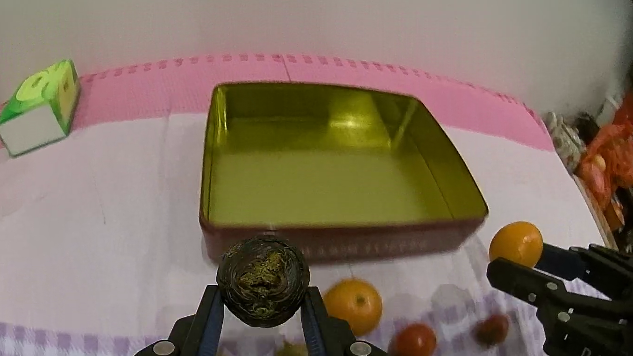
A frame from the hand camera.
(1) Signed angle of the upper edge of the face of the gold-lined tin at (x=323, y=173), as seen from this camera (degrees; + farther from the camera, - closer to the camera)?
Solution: 44
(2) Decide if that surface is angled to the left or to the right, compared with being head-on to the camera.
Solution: Right
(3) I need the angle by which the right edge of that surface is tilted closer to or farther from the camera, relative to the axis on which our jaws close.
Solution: 1° farther
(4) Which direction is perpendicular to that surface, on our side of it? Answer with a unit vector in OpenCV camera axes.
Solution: [0.19, -0.66, -0.73]
